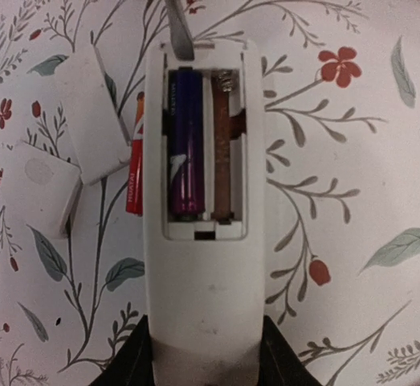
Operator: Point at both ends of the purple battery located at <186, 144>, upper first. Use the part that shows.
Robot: <186, 68> and <188, 219>
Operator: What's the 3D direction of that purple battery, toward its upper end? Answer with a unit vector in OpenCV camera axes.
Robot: x=-0.02, y=-1.00, z=0.00
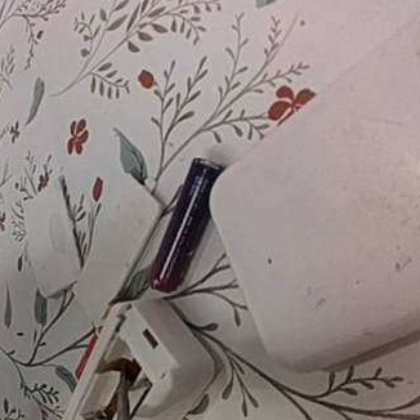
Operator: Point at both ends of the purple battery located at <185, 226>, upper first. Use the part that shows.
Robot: <208, 161> and <161, 291>
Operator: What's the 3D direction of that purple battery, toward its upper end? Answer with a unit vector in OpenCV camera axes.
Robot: x=0.34, y=-0.92, z=-0.20
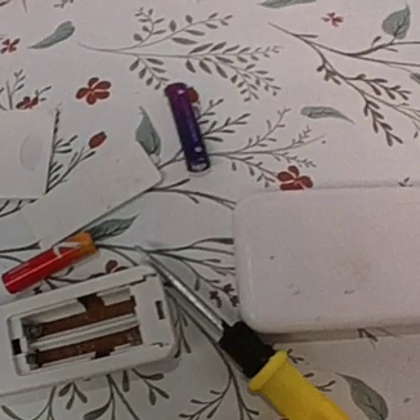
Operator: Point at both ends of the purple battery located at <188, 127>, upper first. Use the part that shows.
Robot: <174, 83> and <200, 172>
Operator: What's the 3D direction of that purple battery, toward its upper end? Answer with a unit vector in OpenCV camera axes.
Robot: x=-0.22, y=-0.93, z=0.29
